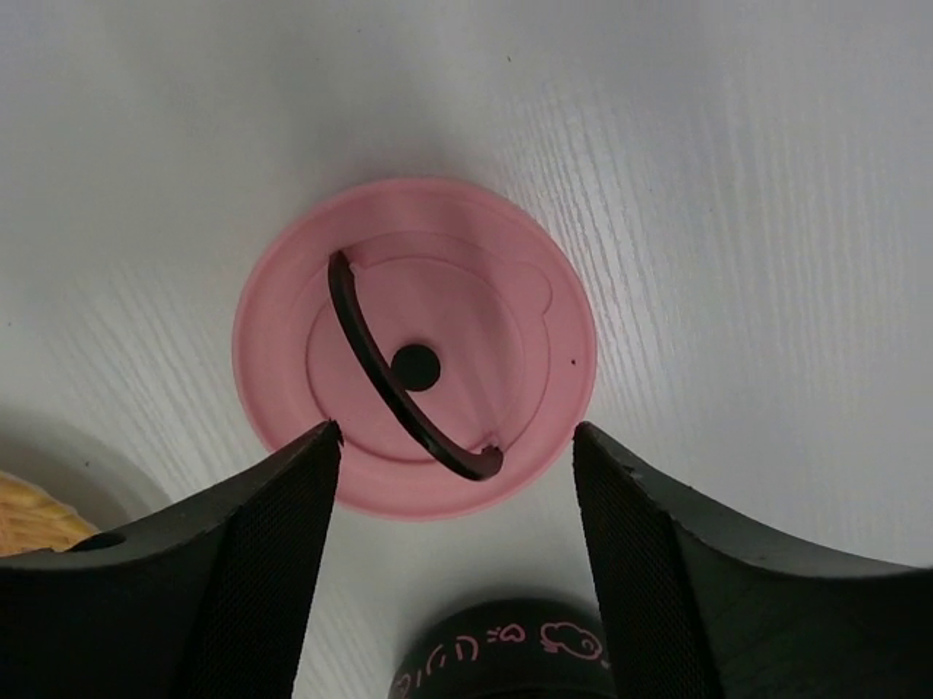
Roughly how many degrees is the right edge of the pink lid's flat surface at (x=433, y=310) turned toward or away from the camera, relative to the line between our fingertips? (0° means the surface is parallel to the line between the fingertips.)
away from the camera by 3°

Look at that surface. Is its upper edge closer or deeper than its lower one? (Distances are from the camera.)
closer

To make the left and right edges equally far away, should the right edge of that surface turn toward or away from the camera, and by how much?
0°

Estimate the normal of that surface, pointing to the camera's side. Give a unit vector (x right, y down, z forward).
(0.06, 0.33, -0.94)

